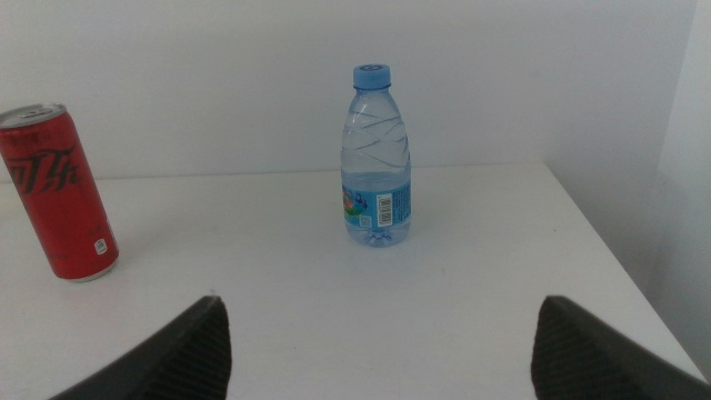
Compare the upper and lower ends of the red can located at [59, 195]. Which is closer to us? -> The upper end
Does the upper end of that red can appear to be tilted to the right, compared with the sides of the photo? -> No
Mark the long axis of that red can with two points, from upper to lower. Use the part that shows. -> [22, 108] and [94, 278]
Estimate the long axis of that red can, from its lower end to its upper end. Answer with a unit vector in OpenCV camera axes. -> (-0.10, -0.87, -0.48)
